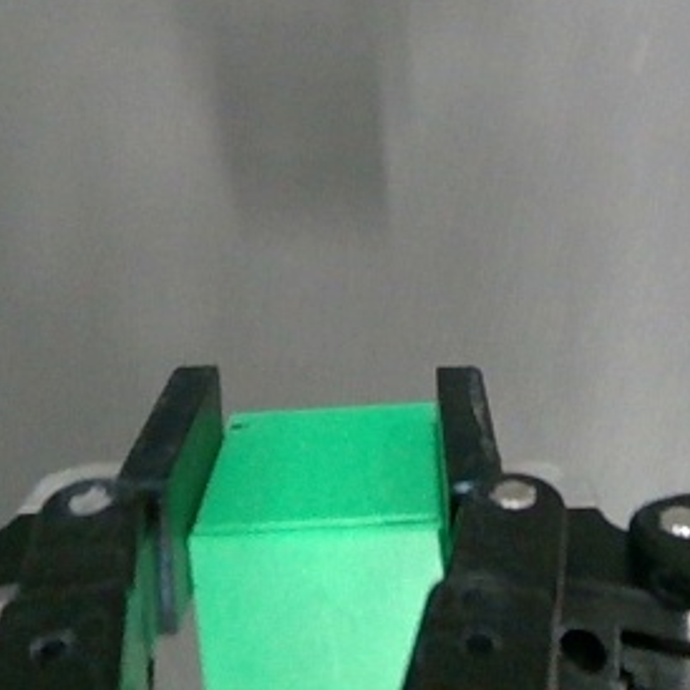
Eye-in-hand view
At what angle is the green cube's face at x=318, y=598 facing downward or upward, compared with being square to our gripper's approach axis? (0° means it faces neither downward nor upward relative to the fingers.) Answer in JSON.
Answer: {"direction": "down", "degrees": 1}
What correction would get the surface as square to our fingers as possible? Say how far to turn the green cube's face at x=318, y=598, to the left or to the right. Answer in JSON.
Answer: {"turn": "right", "degrees": 1}
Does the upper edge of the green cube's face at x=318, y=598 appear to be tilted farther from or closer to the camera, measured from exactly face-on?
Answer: closer
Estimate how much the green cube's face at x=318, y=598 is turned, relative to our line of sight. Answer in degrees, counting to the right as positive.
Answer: -5
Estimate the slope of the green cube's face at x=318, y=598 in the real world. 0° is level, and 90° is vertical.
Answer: 6°
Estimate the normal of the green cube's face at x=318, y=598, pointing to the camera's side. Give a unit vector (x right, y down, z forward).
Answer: x=-0.06, y=0.34, z=-0.94
